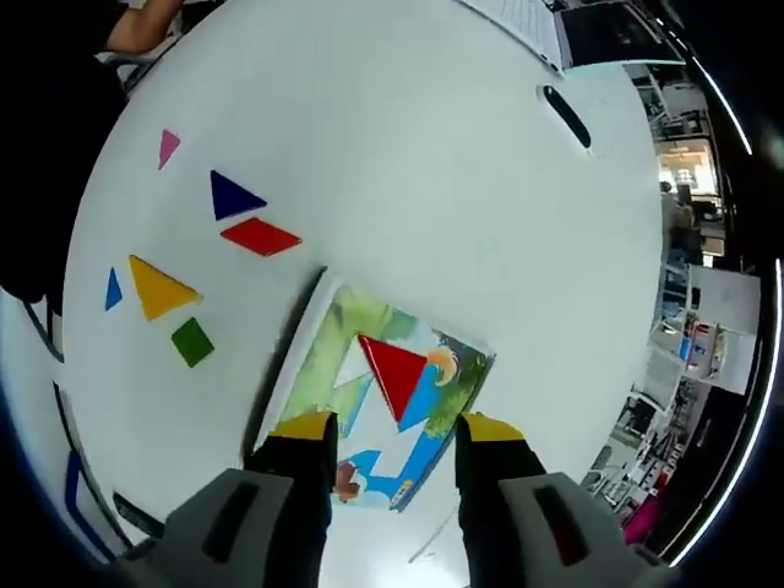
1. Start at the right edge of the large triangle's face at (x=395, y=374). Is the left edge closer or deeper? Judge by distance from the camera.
closer
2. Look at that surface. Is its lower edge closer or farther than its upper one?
farther
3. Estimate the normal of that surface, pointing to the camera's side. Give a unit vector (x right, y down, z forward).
x=0.34, y=0.09, z=-0.94
